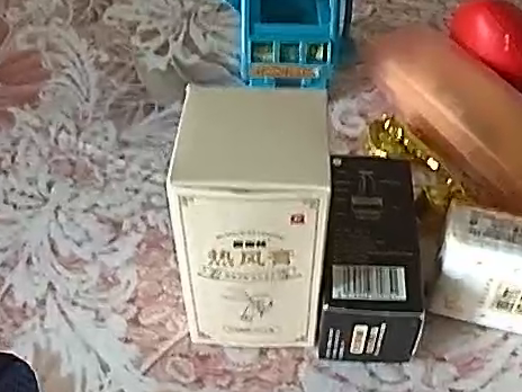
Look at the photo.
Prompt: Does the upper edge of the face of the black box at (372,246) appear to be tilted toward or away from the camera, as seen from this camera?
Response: away from the camera

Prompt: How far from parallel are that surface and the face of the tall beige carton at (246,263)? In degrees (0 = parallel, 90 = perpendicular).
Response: 90 degrees

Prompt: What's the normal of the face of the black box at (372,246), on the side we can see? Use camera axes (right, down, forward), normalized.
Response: (0.00, -0.68, -0.73)

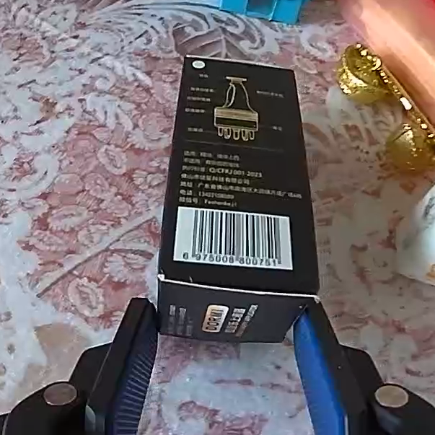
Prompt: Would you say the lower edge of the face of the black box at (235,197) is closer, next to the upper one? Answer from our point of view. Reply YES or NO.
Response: YES

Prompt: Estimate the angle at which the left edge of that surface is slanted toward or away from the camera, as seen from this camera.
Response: toward the camera by 10 degrees

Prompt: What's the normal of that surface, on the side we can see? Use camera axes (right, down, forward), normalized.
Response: (0.11, -0.51, -0.85)

